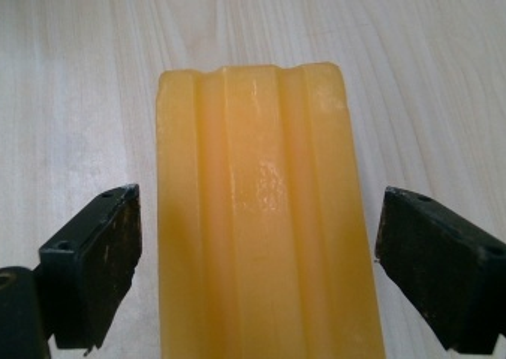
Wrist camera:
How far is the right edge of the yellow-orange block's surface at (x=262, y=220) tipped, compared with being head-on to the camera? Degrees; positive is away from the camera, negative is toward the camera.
6

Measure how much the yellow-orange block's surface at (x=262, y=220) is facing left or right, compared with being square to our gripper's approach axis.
Left by 1 degree

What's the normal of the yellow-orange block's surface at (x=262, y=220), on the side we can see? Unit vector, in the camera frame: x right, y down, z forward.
(0.07, -0.19, -0.98)

